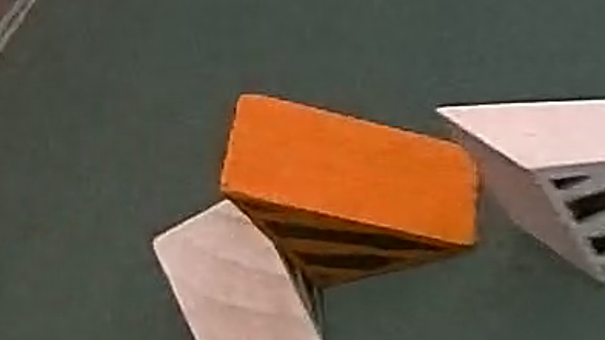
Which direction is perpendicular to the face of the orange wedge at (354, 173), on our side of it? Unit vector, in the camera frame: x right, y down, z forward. [0.23, -0.34, -0.91]
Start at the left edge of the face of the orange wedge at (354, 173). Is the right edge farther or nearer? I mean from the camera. farther
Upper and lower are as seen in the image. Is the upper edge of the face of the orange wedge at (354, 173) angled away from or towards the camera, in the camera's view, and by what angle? 21° away
